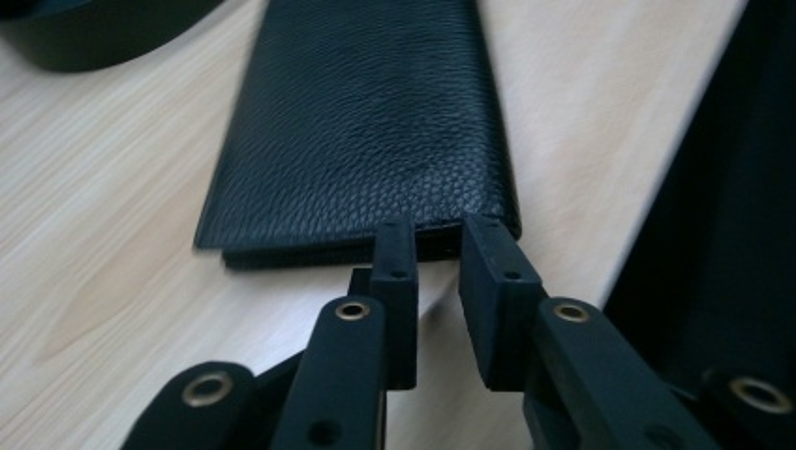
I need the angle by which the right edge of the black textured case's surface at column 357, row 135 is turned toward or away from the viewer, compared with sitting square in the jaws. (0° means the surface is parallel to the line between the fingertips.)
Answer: 11 deg toward the viewer
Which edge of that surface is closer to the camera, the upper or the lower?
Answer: the lower edge
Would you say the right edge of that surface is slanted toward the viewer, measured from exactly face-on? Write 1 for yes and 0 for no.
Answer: 1
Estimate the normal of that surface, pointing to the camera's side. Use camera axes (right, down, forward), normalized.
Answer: [-0.19, -0.48, -0.86]
